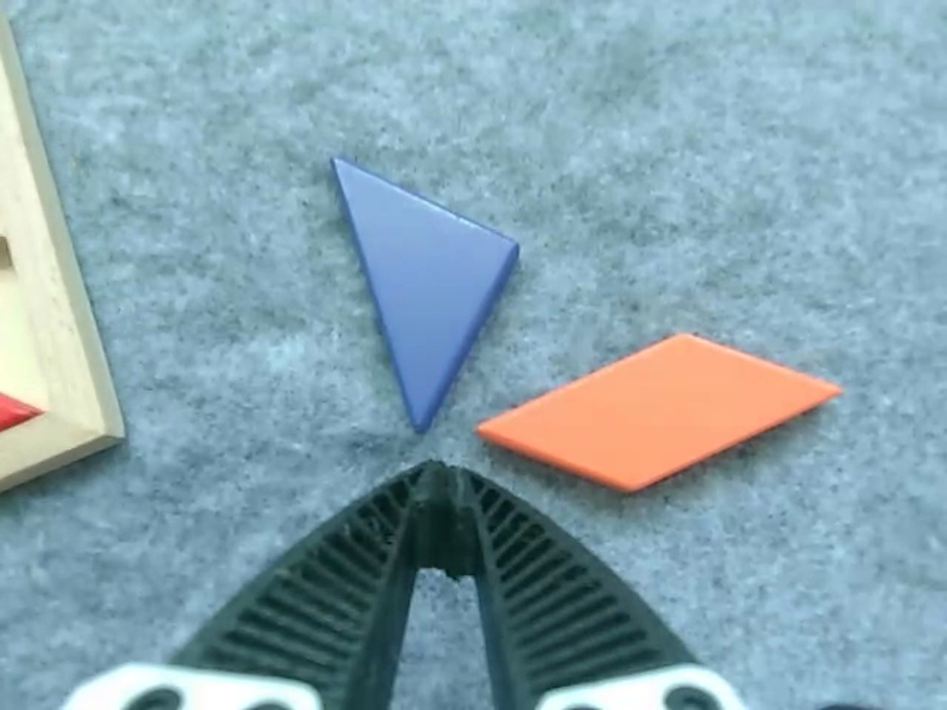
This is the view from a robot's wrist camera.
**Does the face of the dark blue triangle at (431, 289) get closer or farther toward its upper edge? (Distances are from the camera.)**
Farther.

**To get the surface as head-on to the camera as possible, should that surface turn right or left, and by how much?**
Turn it right by 6 deg.

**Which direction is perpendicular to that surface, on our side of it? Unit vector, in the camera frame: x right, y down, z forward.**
(-0.04, -0.23, -0.97)

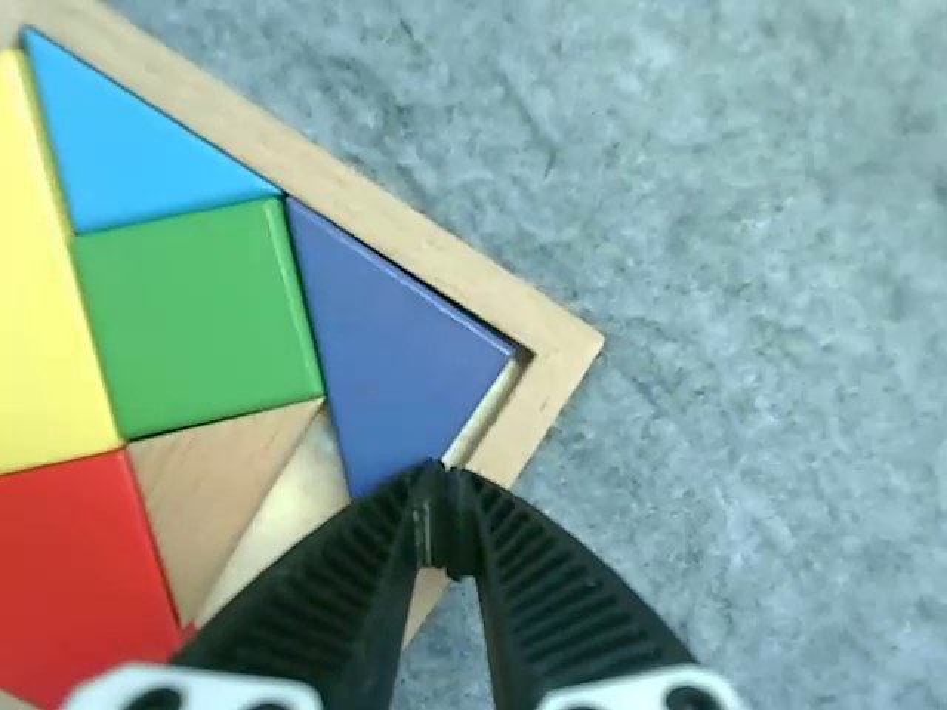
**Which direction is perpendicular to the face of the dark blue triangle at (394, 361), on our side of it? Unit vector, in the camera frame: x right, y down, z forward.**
(0.05, 0.07, -1.00)

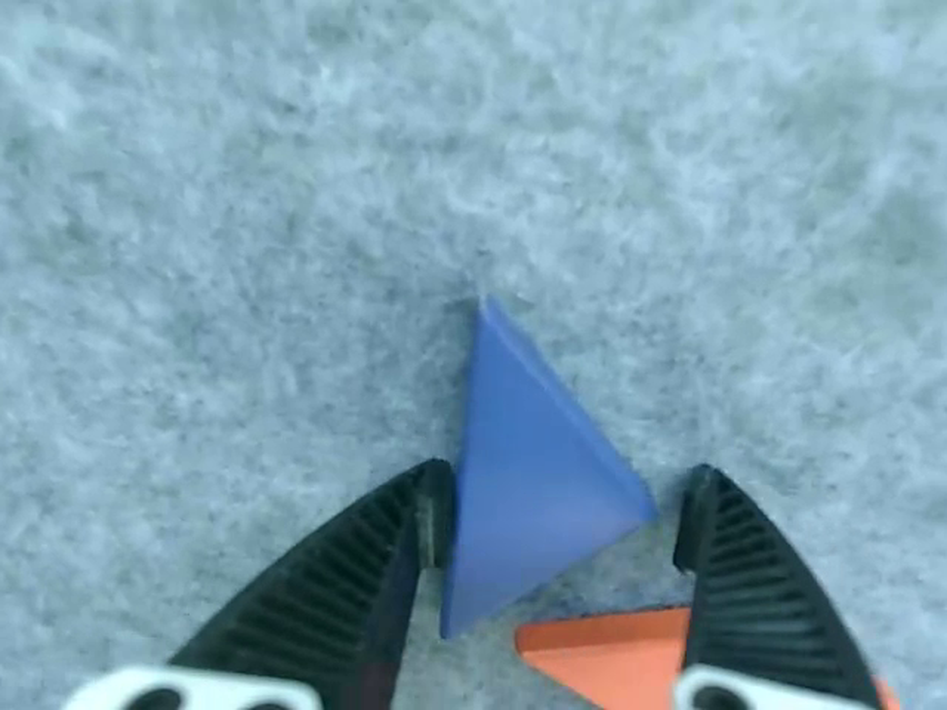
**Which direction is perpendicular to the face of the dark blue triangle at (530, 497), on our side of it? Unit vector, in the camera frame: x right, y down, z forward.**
(-0.10, 0.36, -0.93)

